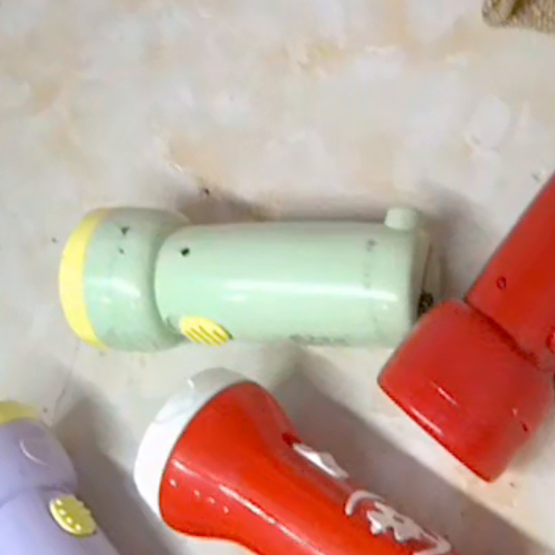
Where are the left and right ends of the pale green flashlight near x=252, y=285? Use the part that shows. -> x=59, y=279 and x=432, y=290
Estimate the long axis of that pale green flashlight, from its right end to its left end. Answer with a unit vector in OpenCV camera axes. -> (-0.90, -0.02, 0.43)
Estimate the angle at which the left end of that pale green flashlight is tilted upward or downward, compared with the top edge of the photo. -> 2 degrees upward
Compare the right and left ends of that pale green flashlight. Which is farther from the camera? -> the left end
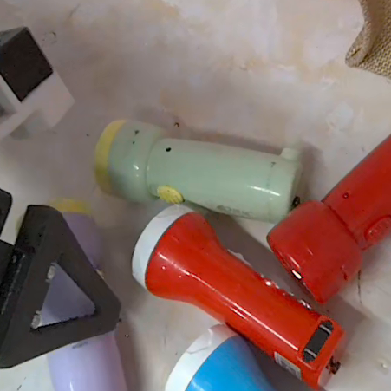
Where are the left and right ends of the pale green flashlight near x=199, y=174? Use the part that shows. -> x=95, y=151 and x=299, y=197
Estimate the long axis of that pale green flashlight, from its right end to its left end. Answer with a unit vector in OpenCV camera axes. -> (-0.91, -0.20, 0.36)
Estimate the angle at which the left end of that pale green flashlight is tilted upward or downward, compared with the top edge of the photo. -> 13 degrees upward
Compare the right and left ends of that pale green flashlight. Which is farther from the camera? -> the left end
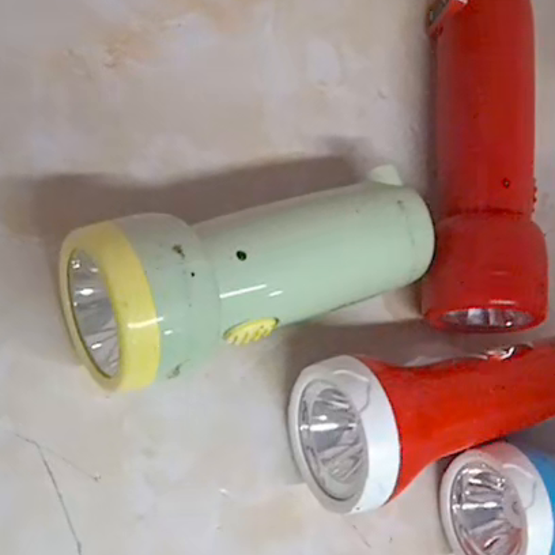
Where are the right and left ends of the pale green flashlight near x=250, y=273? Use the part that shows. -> x=430, y=222 and x=65, y=325
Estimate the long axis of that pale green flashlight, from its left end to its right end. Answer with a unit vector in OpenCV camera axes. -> (0.78, -0.22, 0.58)
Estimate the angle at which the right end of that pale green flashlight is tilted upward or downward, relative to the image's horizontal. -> 16 degrees upward
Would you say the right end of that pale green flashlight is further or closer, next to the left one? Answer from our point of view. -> further
